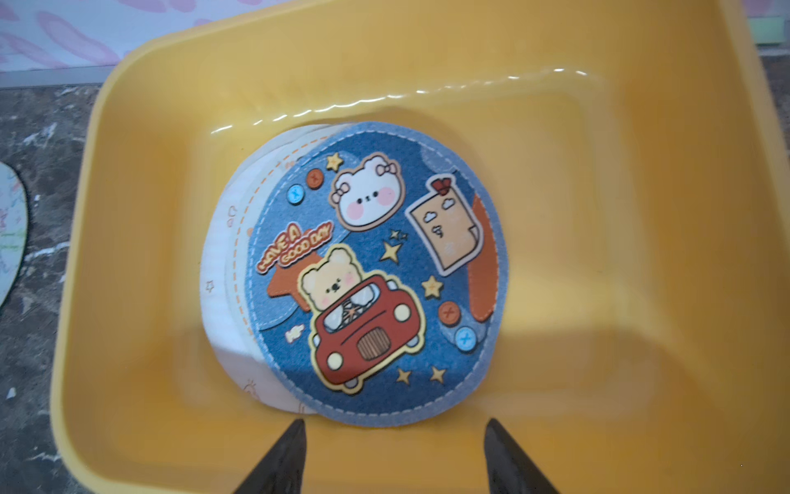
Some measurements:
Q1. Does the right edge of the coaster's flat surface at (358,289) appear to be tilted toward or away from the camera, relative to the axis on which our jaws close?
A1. toward the camera

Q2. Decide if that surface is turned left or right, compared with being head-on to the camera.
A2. left

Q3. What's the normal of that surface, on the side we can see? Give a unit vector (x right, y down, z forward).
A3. [-0.17, -0.11, -0.98]

